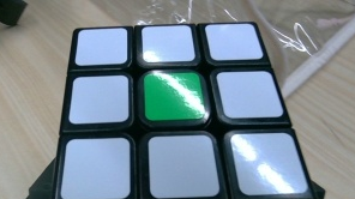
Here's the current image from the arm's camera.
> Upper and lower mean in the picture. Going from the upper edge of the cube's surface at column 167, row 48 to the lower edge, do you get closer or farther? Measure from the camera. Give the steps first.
Normal (right, down, forward): (0.09, -0.58, -0.81)
Result: Closer.
